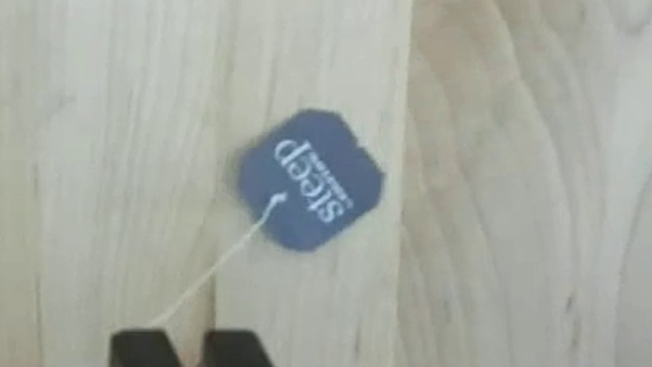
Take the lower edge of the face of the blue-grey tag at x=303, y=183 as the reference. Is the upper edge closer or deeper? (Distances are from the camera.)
Closer.
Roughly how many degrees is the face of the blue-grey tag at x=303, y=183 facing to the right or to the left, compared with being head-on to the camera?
2 degrees to the right.
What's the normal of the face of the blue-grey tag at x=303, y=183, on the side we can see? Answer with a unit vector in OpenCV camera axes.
x=0.05, y=0.17, z=-0.98
